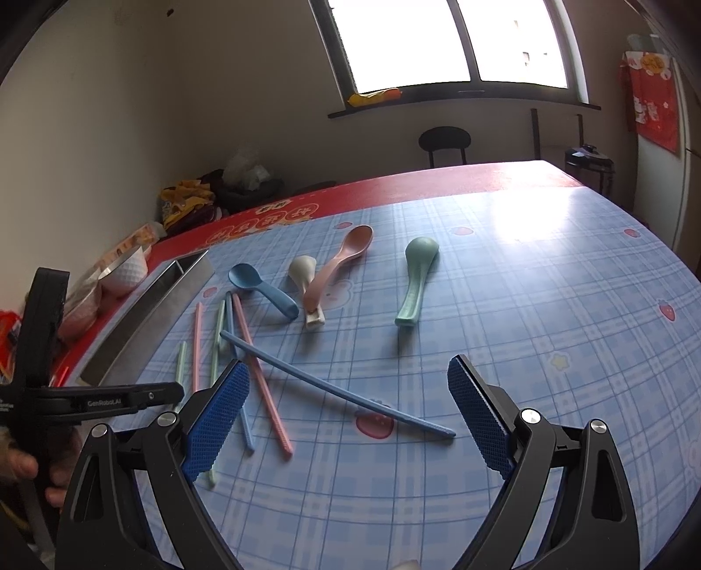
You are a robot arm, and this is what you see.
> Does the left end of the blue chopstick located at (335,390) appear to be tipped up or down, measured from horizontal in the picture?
Up
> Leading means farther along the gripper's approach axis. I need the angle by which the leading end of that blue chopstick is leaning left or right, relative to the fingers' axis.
Left by 56 degrees
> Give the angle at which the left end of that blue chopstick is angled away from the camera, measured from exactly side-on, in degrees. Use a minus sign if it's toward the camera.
35
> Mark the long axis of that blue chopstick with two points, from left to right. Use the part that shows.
(221,332) and (455,434)
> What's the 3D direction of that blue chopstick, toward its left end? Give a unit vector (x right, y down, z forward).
[-0.84, -0.17, 0.52]
